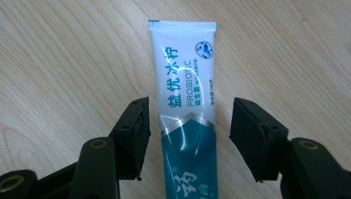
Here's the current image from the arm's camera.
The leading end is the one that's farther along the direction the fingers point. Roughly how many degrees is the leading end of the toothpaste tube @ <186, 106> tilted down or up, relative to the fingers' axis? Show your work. Ends: upper <181, 17>; lower <191, 198>
Axis, lower to upper (right, down, forward): [-0.04, -0.99, 0.15]
Fingers: [-0.01, -0.31, 0.95]
Result: up by 63 deg
